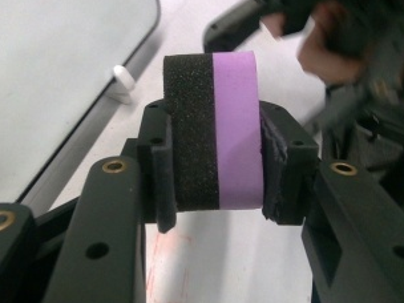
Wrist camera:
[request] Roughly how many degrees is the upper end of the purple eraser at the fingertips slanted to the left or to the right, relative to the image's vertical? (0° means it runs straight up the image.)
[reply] Left by 4 degrees.
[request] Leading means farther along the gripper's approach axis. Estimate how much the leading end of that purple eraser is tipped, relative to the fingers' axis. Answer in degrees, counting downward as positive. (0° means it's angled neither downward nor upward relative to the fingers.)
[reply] -65
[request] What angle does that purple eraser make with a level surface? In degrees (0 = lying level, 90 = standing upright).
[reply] 25 degrees.
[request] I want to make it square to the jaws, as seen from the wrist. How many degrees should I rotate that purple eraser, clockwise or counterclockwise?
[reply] Turn it CW by 3 degrees.
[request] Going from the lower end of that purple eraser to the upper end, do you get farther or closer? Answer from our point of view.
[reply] Farther.
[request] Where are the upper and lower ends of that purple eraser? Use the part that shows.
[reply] column 231, row 51 and column 242, row 208
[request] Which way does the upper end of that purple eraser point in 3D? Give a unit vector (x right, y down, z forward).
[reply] [-0.06, -0.99, 0.13]
